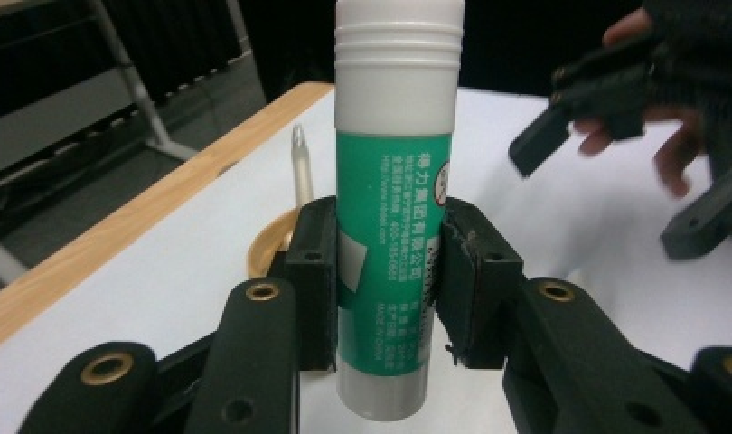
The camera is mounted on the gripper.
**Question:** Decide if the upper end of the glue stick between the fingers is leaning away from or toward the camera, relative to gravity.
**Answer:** Away from the camera

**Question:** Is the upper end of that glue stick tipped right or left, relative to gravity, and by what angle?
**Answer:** Right by 10°

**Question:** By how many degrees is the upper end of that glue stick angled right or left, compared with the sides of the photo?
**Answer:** Right by 4°

